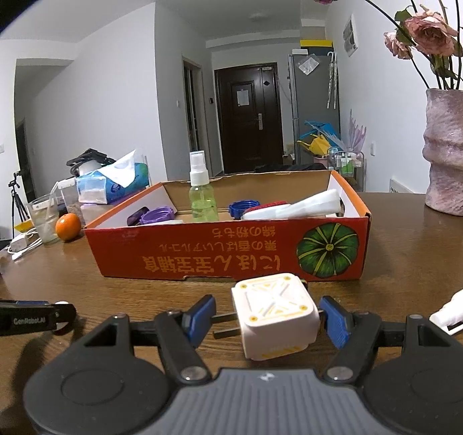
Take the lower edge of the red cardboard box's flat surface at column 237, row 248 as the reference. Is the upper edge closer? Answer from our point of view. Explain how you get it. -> Normal (right, down, forward): [-0.22, 0.41, -0.89]
Result: Yes.
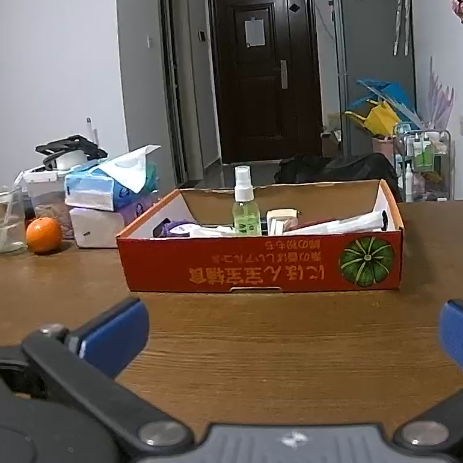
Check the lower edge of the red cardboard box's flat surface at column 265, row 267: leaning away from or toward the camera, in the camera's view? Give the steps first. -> Normal (right, down, forward): [-0.22, 0.39, -0.89]
Result: Away.
